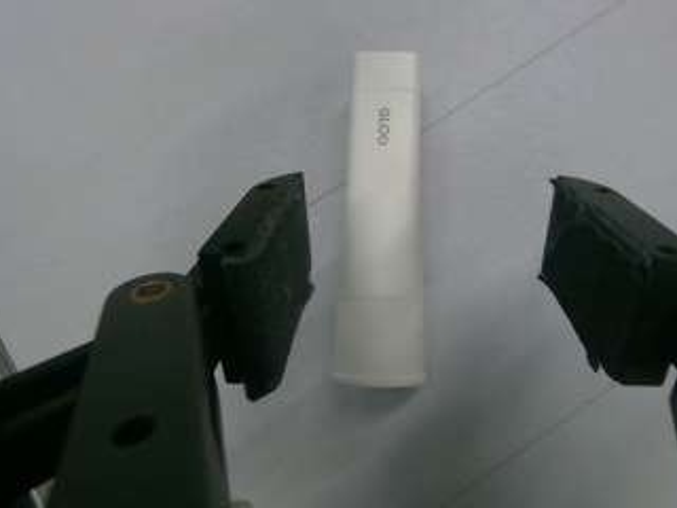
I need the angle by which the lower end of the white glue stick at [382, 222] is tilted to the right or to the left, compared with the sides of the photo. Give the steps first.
Ends: lower [380, 386]; upper [383, 51]
Result: 0 degrees

